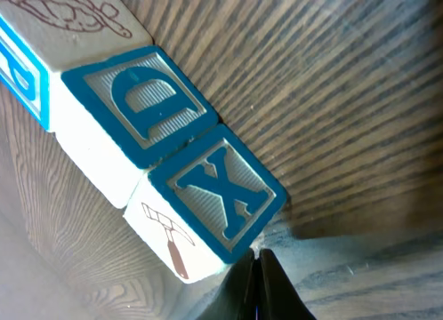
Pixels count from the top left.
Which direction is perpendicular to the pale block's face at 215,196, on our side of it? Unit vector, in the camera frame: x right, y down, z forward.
[0.39, -0.36, -0.85]
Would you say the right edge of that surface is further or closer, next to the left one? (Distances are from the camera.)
further
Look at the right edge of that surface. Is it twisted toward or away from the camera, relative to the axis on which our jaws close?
away
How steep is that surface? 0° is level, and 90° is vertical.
85°
